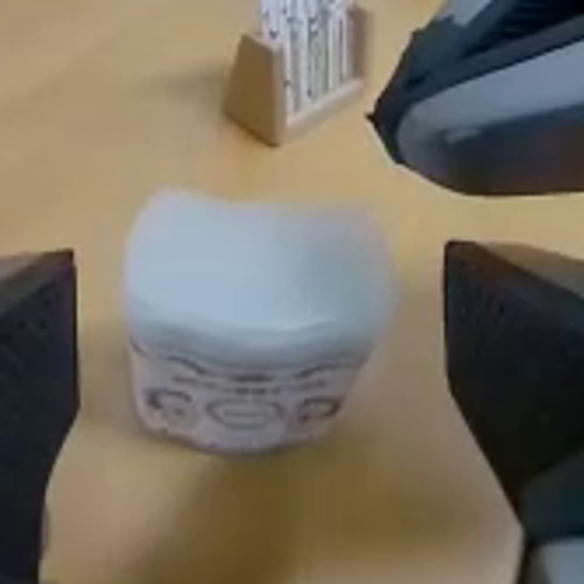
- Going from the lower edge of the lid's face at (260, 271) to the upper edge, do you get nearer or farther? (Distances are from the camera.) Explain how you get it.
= Normal (right, down, forward): [0.16, -0.51, -0.85]
Result: farther
